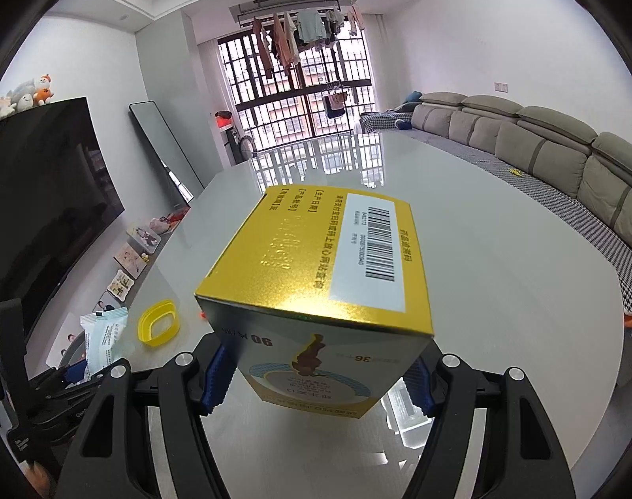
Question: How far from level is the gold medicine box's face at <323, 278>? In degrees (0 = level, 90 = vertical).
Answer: 14 degrees

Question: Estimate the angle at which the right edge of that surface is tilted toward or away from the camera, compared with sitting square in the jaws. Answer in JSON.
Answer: {"direction": "away", "degrees": 1}

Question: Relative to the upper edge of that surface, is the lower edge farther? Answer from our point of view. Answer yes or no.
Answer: No

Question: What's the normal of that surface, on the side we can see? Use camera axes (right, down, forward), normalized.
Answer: x=0.02, y=-0.74, z=-0.67

